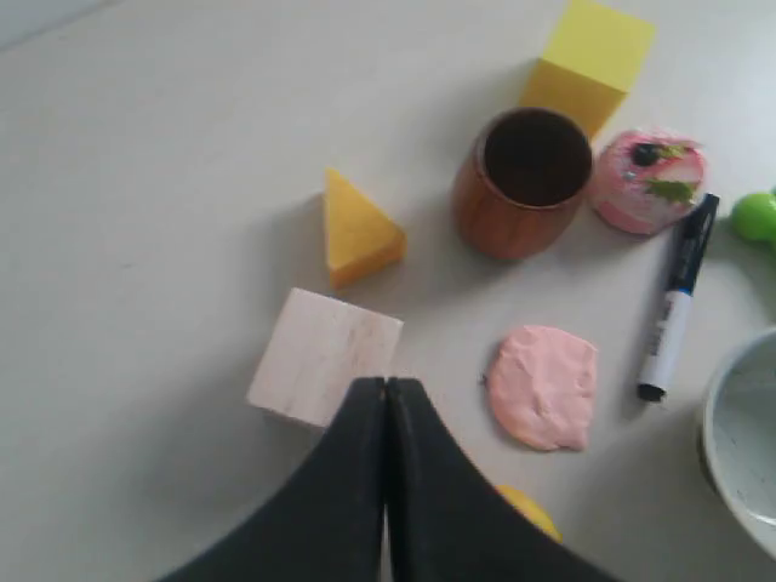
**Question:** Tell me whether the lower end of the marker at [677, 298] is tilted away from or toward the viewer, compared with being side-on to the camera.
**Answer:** toward the viewer

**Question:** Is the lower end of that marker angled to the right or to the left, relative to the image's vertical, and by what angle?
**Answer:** 15° to the left

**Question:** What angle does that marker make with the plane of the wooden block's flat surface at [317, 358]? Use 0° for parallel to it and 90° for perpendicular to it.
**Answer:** 3°

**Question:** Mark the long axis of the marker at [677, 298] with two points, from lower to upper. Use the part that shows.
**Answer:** [650, 401] and [705, 193]

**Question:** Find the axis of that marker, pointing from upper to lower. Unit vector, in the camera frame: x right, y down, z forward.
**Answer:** (-0.41, 0.84, -0.36)

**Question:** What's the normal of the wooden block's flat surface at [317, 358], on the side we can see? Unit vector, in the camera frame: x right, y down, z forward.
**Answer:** (0.03, -0.32, -0.95)

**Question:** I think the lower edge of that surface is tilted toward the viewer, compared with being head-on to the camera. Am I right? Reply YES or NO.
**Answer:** YES

